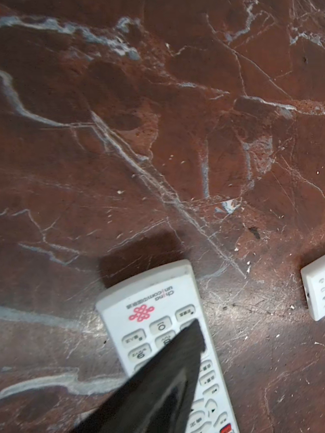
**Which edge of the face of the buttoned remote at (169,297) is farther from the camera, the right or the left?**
right

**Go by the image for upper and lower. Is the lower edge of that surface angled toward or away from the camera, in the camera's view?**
away

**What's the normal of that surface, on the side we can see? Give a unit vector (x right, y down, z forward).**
[0.13, 0.31, -0.94]

